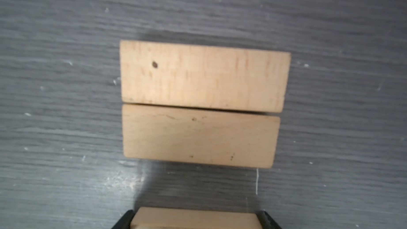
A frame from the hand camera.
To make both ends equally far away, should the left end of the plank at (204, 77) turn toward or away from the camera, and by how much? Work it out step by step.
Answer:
Ends: left (119, 71); right (287, 83)
Axis, right to left (right, down, forward): [-1.00, -0.06, 0.00]
Result: 0°
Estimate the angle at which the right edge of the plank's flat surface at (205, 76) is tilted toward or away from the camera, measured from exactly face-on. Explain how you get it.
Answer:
Normal (right, down, forward): [0.00, 0.07, -1.00]
Result: 1° away
